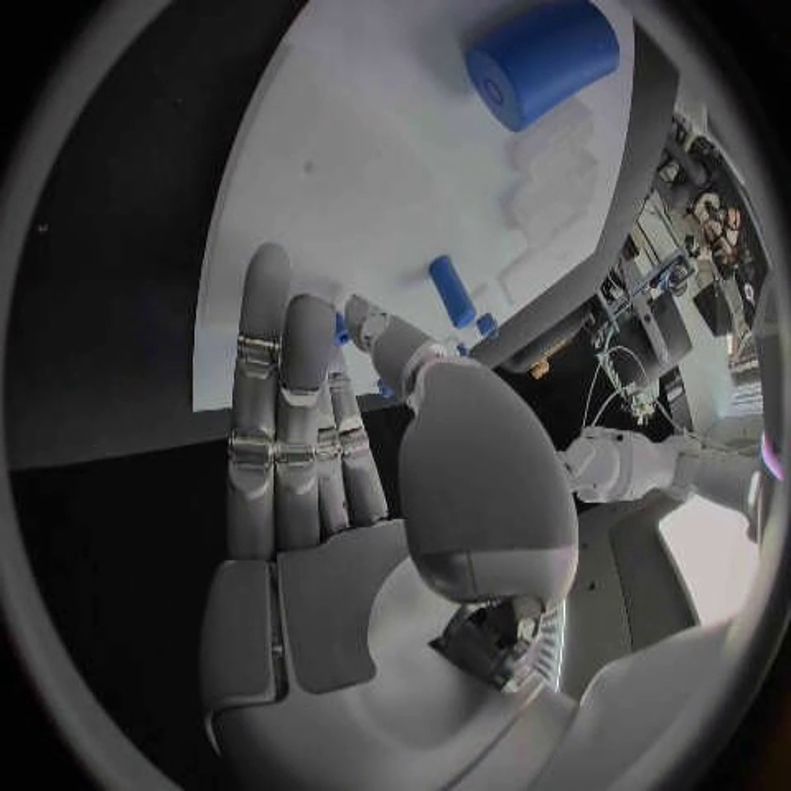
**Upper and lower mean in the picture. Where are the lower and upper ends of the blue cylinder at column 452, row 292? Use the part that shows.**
column 467, row 325 and column 437, row 259

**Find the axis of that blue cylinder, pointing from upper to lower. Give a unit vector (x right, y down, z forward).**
(0.35, 0.91, -0.23)

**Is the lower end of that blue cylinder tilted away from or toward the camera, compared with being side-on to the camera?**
Toward

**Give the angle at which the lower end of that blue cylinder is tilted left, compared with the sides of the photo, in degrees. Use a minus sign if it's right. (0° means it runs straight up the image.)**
-25

